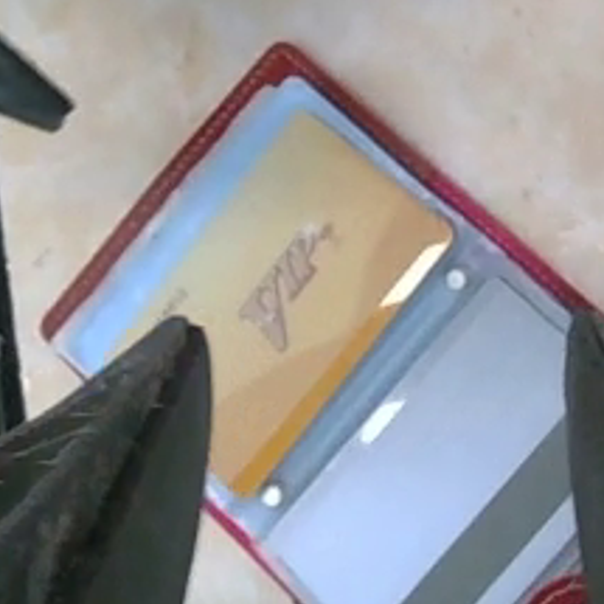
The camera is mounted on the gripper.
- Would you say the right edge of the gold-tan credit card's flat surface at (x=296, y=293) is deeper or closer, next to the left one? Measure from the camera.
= Closer.
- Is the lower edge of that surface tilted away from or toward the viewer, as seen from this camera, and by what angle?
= Toward by 5 degrees.
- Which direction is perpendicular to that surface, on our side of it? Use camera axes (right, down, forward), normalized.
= x=-0.36, y=-0.07, z=-0.93
